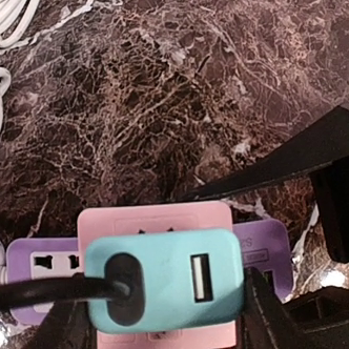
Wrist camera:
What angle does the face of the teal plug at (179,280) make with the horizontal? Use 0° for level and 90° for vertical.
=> 1°
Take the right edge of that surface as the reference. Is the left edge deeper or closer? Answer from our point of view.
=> closer
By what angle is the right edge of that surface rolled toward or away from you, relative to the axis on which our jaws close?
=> away by 7°
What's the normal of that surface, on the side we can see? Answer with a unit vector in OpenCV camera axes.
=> (0.13, -0.22, -0.97)
